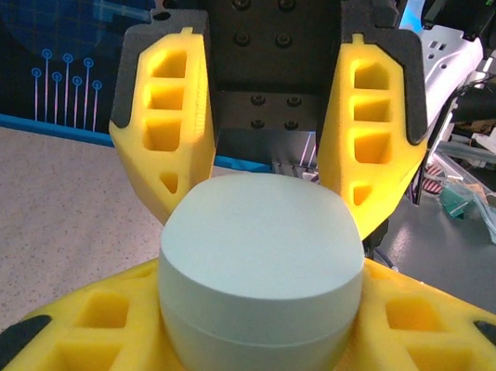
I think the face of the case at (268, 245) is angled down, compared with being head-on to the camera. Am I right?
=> No.
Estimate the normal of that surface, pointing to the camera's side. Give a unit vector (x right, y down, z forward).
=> [0.06, -0.88, -0.48]
